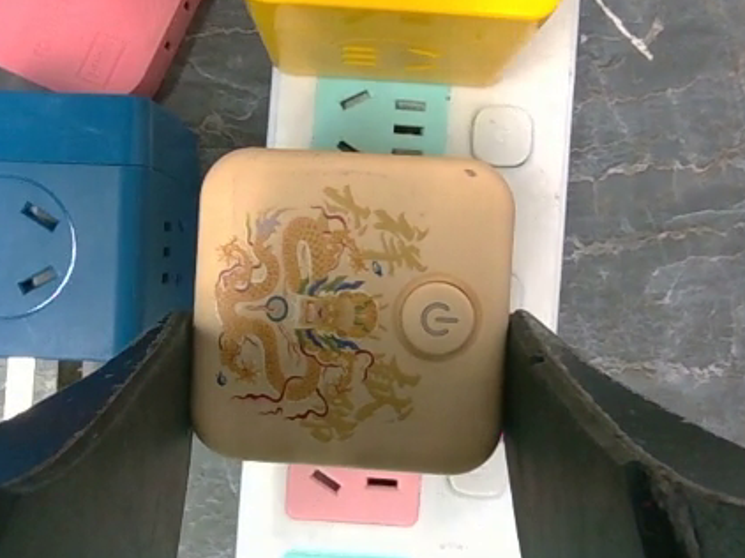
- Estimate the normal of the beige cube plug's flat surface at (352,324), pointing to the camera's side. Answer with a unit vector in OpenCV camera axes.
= (-0.02, 0.02, -1.00)
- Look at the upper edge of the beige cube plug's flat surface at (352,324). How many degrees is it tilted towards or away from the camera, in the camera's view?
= 5 degrees towards.
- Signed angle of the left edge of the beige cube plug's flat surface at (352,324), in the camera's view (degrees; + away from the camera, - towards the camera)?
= 3
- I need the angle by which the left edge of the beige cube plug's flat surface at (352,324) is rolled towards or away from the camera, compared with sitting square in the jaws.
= 2 degrees away.
